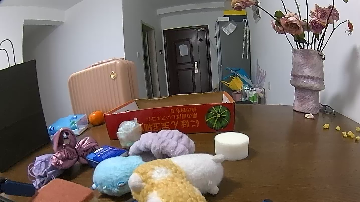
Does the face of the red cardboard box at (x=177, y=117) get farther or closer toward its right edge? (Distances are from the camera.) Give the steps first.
Normal (right, down, forward): x=-0.12, y=0.21, z=-0.97
Result: closer

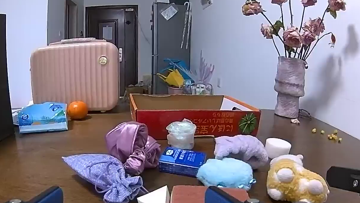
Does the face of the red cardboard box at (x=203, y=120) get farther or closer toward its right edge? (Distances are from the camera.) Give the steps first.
Normal (right, down, forward): x=0.26, y=0.23, z=-0.94
Result: farther

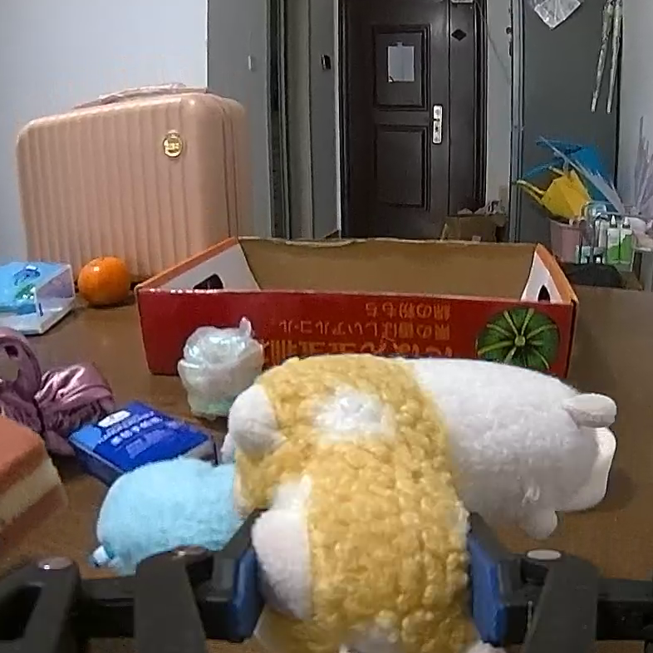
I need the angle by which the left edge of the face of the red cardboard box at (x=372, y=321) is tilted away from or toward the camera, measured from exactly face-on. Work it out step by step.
Normal (right, down, forward): x=-0.21, y=0.35, z=-0.91
Result: 9° away

